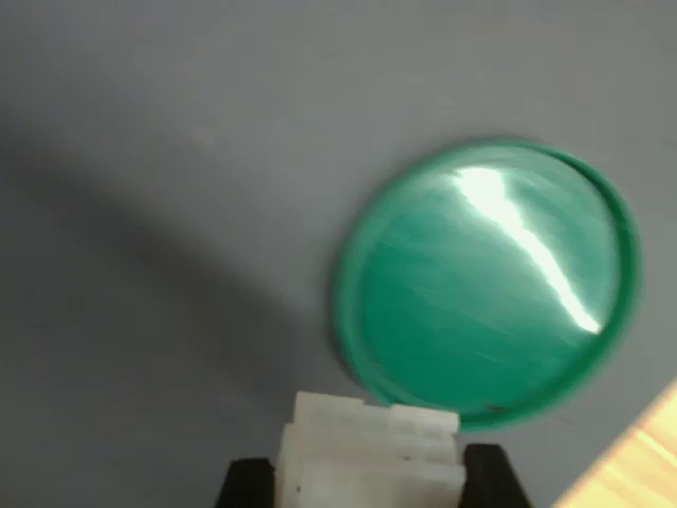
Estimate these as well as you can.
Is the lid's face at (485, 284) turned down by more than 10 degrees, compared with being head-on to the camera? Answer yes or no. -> Yes
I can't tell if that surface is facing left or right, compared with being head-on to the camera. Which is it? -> Right
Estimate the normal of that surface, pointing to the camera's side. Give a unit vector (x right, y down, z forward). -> x=0.15, y=0.28, z=-0.95
